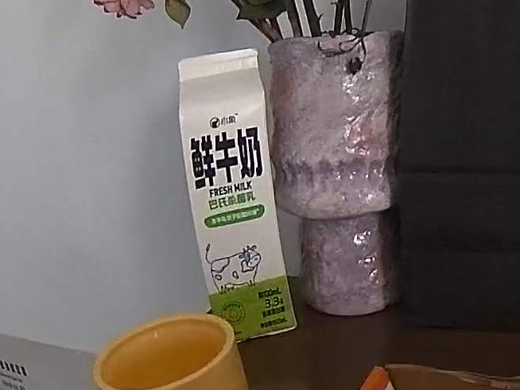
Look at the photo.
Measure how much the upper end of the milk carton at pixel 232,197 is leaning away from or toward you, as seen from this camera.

10 degrees toward me

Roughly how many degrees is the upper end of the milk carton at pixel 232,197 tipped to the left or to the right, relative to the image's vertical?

8 degrees to the left

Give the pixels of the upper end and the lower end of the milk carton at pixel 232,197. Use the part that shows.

219,53 and 259,339

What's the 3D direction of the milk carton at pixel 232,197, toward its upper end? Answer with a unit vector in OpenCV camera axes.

(-0.15, -0.97, -0.18)

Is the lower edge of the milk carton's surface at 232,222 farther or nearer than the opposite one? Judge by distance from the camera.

farther

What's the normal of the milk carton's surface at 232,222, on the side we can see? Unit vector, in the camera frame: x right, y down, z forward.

(0.11, 0.18, -0.98)

